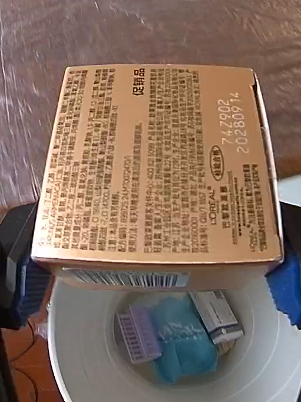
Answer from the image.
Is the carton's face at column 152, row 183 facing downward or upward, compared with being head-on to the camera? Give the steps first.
Normal (right, down, forward): x=-0.05, y=-0.35, z=-0.94
Result: up
